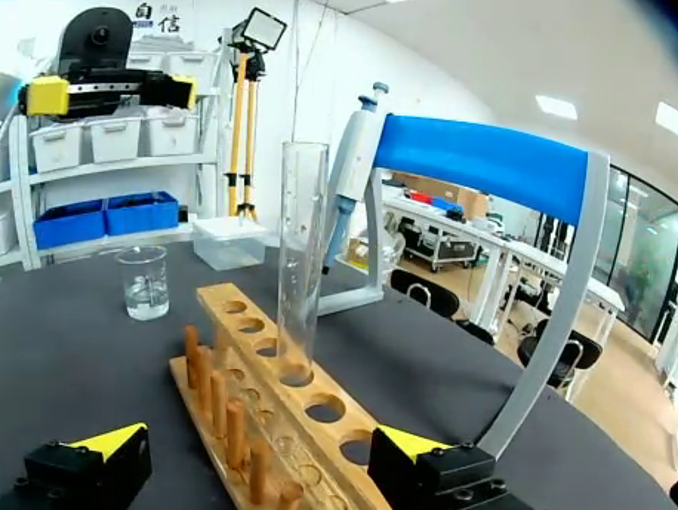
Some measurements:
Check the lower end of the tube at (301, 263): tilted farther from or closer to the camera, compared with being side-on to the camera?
farther

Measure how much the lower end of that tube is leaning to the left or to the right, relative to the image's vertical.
2 deg left

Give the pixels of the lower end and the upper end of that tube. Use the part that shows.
(295, 384) and (303, 142)

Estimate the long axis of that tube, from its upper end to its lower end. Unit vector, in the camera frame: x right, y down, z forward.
[-0.08, 0.94, 0.33]

